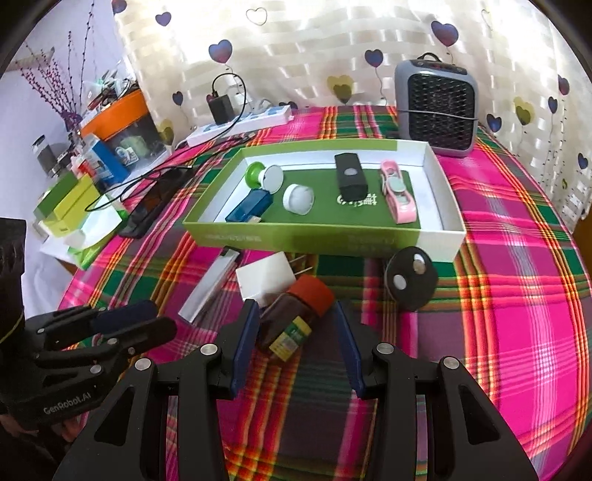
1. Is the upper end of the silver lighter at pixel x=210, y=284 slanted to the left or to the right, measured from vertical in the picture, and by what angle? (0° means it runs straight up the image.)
36° right
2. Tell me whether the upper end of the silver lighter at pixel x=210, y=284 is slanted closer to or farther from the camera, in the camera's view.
Farther
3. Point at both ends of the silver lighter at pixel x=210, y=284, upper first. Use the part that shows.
x=236, y=249 and x=185, y=320
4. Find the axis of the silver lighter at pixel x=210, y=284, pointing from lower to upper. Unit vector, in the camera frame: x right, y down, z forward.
(0.47, -0.73, 0.51)
